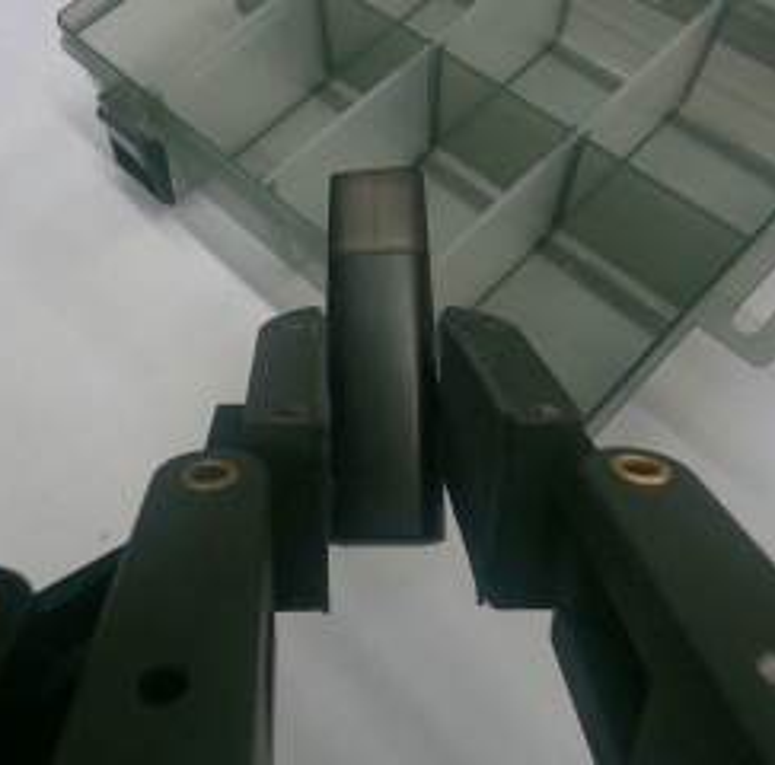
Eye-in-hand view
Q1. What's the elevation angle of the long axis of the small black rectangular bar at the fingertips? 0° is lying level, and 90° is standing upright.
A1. 6 deg

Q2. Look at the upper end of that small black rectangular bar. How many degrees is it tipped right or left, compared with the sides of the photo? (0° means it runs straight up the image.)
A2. left by 2 deg

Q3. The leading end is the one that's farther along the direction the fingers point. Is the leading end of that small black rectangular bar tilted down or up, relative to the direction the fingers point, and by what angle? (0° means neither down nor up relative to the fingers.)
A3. up by 55 deg

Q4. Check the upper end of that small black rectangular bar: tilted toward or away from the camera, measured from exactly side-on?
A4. away

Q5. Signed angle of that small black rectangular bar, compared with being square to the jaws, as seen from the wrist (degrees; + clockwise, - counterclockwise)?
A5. -1

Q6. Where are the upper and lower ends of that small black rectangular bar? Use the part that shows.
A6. x=375, y=171 and x=390, y=542

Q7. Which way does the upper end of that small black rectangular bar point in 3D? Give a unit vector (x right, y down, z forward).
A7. x=-0.04, y=-0.96, z=0.29

